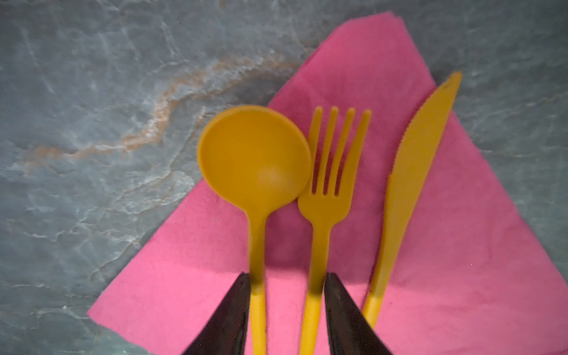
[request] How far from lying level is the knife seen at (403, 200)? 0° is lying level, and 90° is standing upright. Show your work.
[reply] Ends: lower (366, 323); upper (441, 71)
Axis, upper to lower (right, down, forward): x=-0.09, y=0.93, z=0.36
Up: x=-0.10, y=0.36, z=-0.93
Result: 0 degrees
